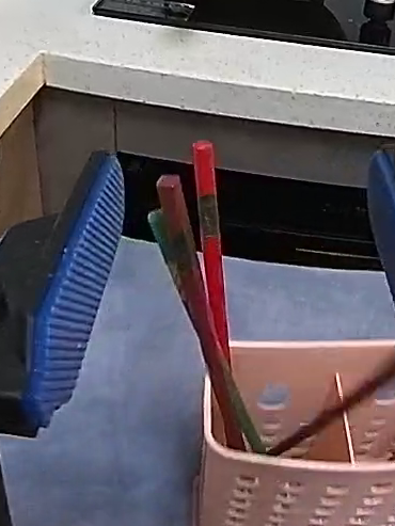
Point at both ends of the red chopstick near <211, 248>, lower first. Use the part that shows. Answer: <223, 355> and <201, 141>
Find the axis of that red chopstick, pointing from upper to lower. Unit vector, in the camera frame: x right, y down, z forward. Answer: [0.09, 0.92, 0.38]
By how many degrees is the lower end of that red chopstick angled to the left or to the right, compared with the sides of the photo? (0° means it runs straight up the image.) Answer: To the right by 6°.
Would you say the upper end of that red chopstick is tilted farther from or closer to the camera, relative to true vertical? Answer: Farther from the camera.
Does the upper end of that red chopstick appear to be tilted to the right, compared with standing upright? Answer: No.
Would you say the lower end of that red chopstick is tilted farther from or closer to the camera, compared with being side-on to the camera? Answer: Farther from the camera.
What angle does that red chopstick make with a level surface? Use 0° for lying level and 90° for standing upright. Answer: 65°.
